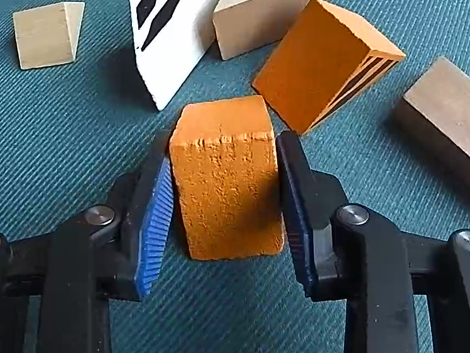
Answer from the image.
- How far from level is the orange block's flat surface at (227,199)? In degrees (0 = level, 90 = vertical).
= 44 degrees
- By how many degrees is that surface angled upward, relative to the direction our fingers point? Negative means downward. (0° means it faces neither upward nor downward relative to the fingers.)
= 10
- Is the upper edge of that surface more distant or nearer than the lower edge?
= nearer
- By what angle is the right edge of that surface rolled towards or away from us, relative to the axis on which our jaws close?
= 0 degrees
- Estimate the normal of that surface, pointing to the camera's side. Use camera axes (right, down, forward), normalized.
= (0.00, 0.42, -0.91)
